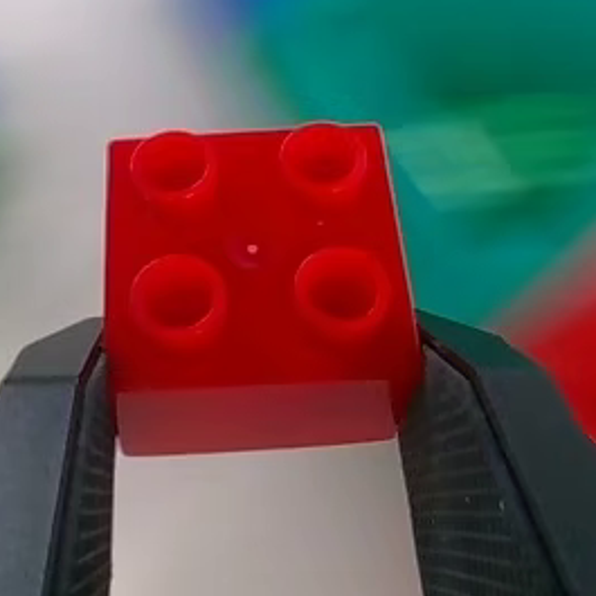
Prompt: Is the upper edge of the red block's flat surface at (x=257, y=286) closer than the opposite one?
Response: No.

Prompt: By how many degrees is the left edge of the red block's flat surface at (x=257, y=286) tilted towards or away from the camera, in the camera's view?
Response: 0 degrees.

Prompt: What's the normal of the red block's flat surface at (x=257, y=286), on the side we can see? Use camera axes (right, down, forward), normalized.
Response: [0.04, -0.42, -0.90]

